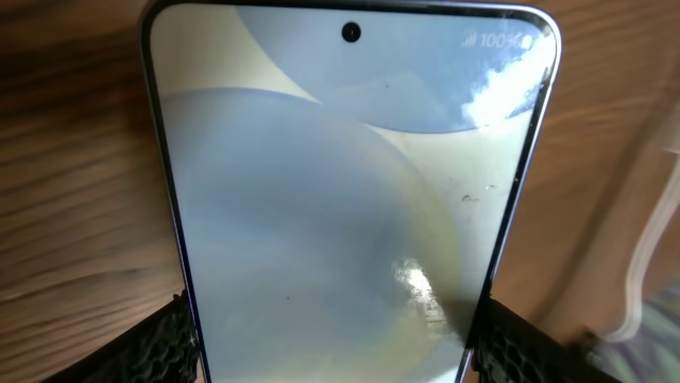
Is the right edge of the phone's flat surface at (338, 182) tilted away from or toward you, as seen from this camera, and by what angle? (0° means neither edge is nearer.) away by 1°
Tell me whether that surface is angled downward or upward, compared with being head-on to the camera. down
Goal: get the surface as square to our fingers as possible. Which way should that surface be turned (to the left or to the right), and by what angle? turn it left by 2°
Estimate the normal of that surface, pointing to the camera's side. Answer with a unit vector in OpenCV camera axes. x=0.02, y=0.40, z=-0.92
